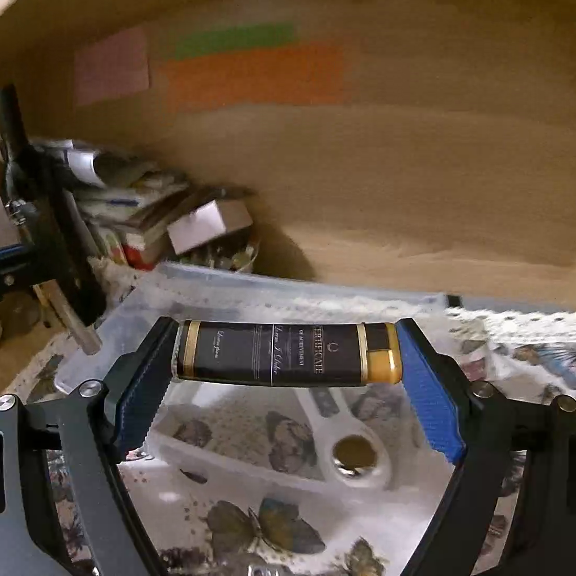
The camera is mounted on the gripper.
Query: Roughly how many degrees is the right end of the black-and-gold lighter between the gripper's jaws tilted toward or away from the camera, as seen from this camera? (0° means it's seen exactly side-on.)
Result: 2° toward
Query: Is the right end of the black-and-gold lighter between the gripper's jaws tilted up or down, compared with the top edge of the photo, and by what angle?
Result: 1° down
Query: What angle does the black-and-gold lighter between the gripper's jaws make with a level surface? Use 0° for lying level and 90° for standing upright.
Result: 3°
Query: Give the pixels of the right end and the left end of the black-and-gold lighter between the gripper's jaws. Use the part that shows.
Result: <404, 354> and <173, 350>
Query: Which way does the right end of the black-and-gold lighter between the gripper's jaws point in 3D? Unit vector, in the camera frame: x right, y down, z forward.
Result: (1.00, 0.01, -0.04)
